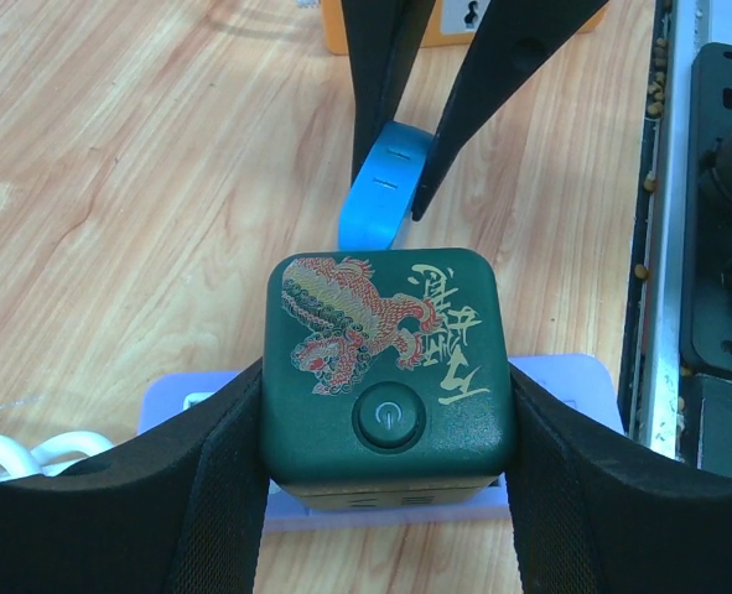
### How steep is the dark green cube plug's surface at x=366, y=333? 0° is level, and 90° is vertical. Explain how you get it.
Normal (right, down, forward): [-0.02, -0.43, -0.90]
Up: [-0.03, -0.46, -0.89]
Result: 2°

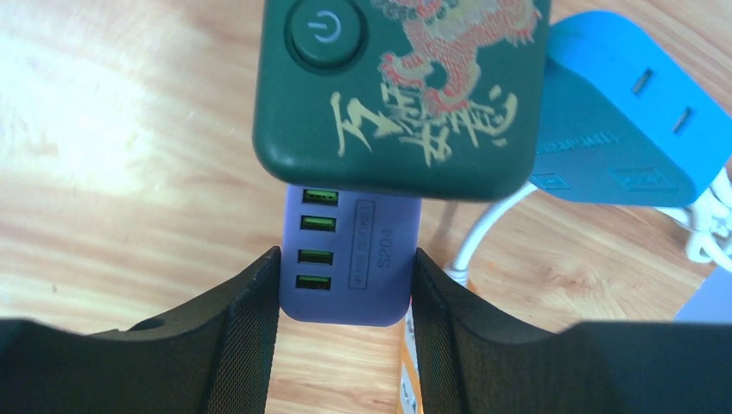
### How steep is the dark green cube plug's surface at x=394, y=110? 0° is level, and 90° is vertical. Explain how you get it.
Normal (right, down, forward): [0.04, 0.15, -0.99]
Up: [0.17, 0.36, -0.92]
Result: 15°

